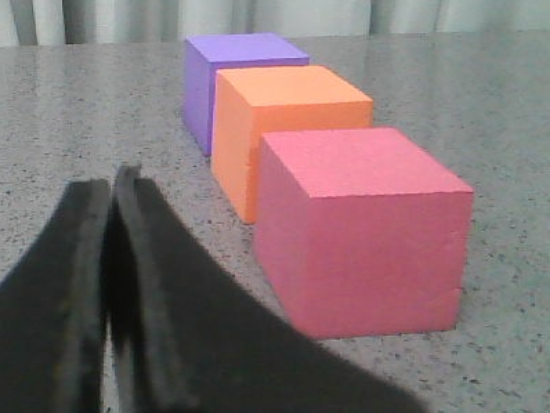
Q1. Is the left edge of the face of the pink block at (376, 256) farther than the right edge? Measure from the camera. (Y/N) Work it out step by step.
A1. Normal (right, down, forward): (0.28, 0.44, -0.86)
Result: N

